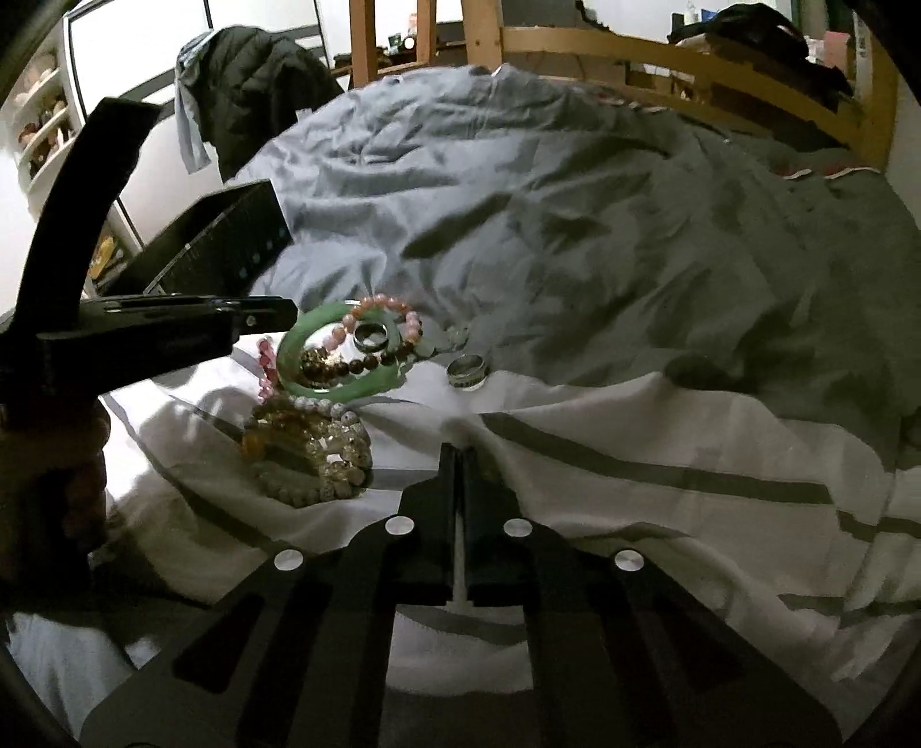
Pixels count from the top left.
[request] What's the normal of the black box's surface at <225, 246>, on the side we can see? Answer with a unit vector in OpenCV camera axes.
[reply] [0.97, 0.14, -0.22]
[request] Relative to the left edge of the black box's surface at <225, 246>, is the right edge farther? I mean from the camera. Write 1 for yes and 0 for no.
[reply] 1
